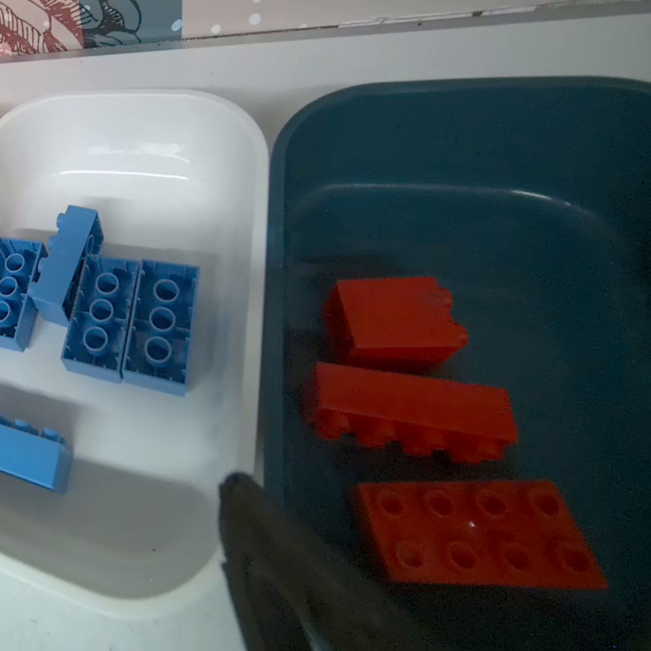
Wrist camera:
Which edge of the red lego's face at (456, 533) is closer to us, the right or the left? Left.
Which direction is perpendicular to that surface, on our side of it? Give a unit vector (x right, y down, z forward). x=0.22, y=-0.37, z=-0.90
